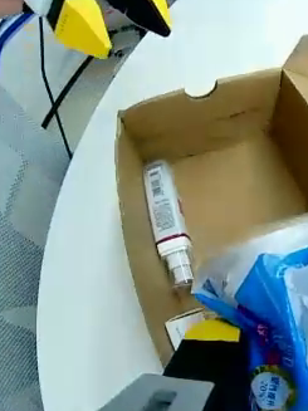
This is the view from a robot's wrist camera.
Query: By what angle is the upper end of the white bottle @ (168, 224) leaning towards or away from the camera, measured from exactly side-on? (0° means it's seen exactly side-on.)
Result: 22 deg away from the camera.
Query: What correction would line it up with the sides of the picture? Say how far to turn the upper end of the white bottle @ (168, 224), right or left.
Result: Turn it 14 deg right.
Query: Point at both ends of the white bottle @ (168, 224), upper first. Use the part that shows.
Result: (155, 161) and (186, 285)
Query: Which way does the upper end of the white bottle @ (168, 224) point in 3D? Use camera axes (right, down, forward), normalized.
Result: (-0.19, -0.88, 0.43)
